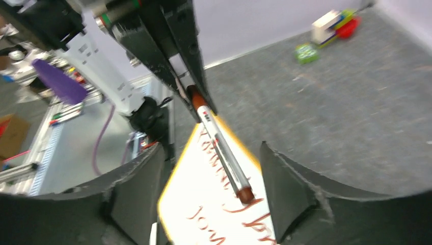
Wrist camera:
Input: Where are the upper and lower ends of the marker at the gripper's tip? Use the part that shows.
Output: 189,85 and 251,202
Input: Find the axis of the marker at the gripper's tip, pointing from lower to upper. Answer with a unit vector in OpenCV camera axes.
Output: x=-0.36, y=-0.63, z=0.69
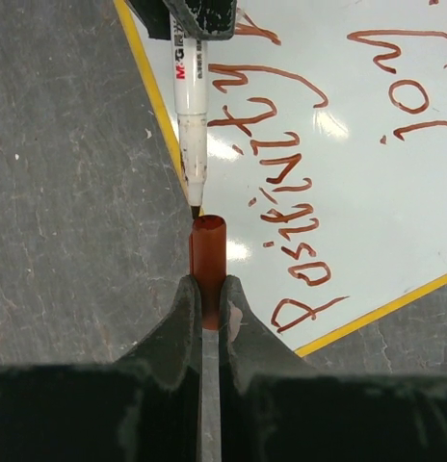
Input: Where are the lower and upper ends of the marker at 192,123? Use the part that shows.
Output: 196,217 and 187,17
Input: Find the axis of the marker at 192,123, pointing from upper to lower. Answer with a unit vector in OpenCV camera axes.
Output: x=0.01, y=0.88, z=0.48
